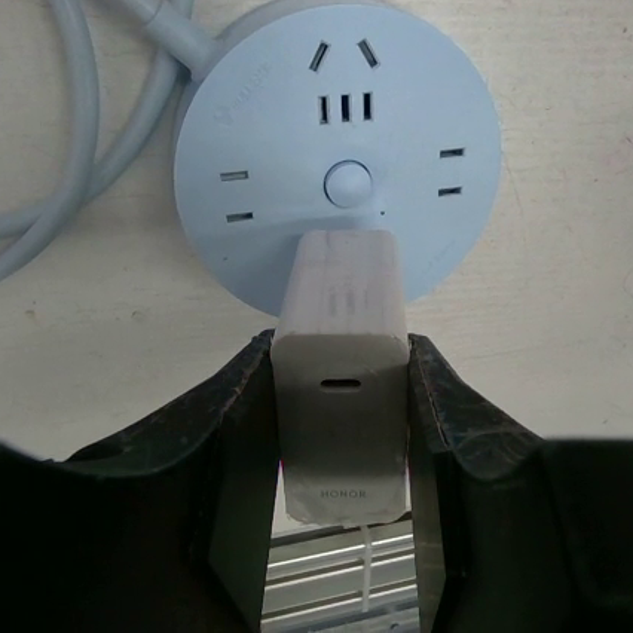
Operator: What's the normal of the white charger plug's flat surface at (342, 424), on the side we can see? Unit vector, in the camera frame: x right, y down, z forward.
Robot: (-0.11, 0.42, -0.90)
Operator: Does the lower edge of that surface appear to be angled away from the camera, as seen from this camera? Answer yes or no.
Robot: Yes.
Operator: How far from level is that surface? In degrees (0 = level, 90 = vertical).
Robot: 19°.
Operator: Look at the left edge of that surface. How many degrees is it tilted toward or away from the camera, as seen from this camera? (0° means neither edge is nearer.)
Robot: 5° away.
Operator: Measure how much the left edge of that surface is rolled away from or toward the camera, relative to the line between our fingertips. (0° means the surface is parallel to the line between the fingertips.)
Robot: 1° away.
